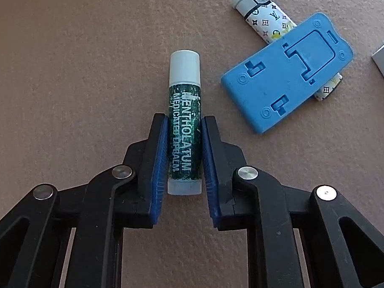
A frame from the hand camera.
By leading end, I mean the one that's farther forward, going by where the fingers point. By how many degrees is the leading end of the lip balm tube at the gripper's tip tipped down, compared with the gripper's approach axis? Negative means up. -45
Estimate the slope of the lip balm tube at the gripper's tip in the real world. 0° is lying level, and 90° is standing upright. 4°.
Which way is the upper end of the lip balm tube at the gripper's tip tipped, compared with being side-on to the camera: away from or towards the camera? Away.
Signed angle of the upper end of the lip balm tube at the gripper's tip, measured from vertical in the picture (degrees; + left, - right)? 0
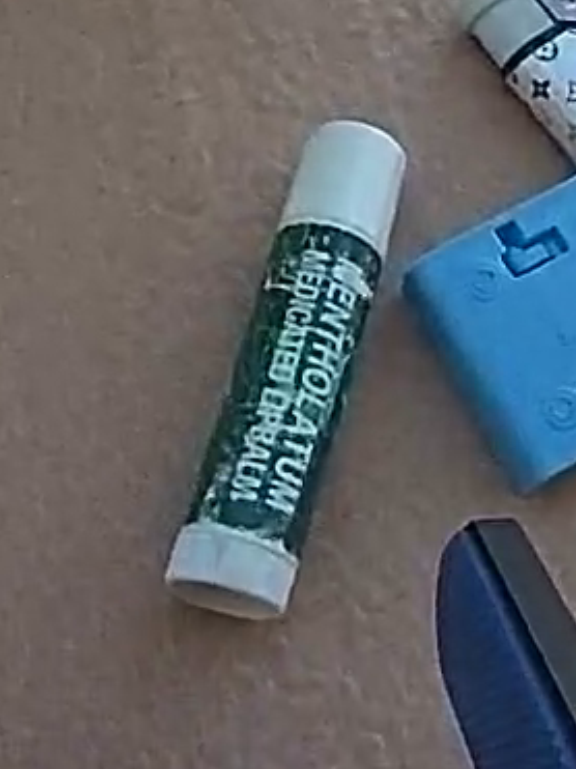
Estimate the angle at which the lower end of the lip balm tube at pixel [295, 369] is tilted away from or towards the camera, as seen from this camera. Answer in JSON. {"direction": "towards", "degrees": 25}
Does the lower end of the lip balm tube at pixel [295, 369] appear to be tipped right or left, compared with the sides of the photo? Left.
